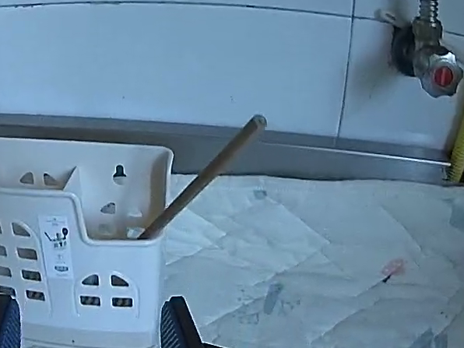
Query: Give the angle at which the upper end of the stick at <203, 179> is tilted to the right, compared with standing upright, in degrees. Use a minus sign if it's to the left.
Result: 31
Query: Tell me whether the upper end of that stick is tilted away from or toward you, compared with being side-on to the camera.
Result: Toward
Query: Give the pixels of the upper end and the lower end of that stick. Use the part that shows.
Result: <263, 116> and <142, 241>
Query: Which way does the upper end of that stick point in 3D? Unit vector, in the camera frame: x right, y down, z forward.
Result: [0.57, -0.55, -0.61]
